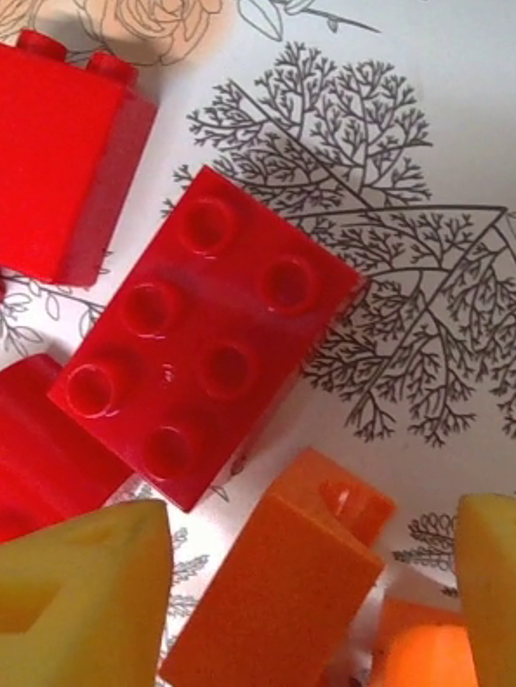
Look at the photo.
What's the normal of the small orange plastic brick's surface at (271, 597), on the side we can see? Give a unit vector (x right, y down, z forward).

(-0.26, 0.04, -0.96)

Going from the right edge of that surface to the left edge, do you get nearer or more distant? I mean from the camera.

more distant

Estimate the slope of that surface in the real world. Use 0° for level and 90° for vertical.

0°

